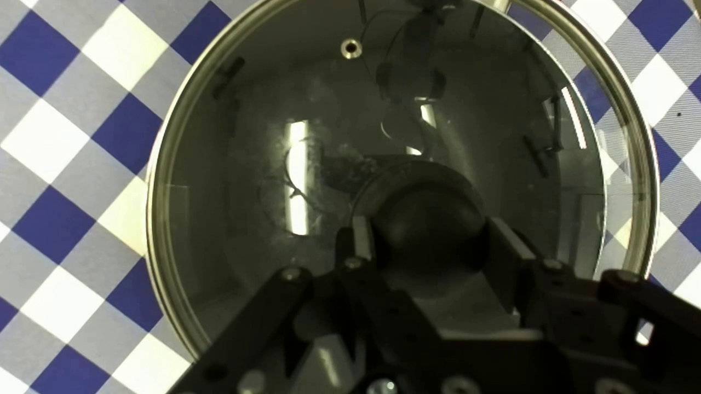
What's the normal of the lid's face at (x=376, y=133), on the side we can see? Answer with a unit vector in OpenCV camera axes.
[0.02, 0.10, -1.00]
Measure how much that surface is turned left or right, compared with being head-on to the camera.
5° right.
